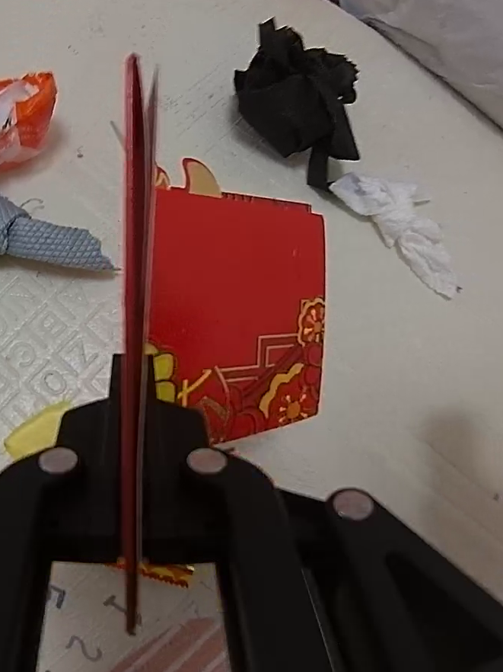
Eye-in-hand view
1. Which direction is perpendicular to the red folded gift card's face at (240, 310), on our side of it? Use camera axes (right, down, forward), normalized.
(0.63, 0.10, -0.77)
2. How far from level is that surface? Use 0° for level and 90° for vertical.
31°
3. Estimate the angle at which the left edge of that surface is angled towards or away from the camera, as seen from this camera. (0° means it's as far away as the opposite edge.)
38° towards
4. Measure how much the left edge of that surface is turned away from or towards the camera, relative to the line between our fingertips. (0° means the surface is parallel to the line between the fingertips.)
23° towards
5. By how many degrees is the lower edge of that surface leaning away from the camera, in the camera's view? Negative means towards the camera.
4
